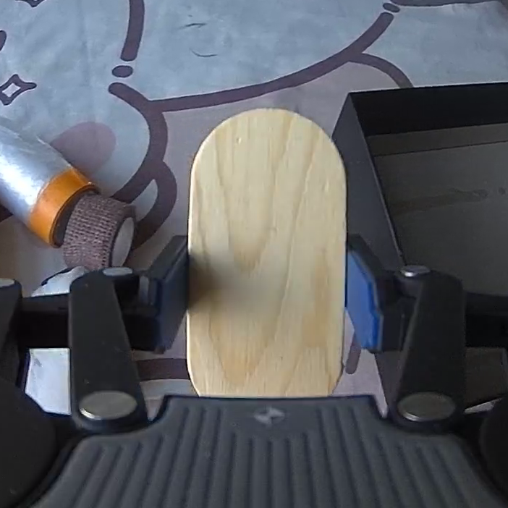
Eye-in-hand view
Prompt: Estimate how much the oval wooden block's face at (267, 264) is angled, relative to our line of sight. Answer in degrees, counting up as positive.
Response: -5

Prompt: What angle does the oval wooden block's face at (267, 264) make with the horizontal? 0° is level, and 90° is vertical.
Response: 27 degrees

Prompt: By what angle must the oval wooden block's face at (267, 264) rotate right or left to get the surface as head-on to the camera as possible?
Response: Turn it 1 degree right

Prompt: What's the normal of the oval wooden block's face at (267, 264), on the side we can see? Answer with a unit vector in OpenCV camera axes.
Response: (-0.05, 0.07, -1.00)

